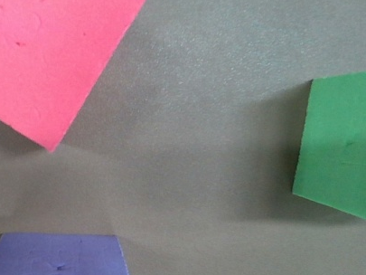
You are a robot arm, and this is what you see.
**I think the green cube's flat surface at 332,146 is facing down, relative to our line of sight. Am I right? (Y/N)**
N

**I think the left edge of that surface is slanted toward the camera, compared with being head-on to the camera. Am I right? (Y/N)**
N

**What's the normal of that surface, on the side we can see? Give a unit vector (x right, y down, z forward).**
x=-0.95, y=-0.11, z=-0.28

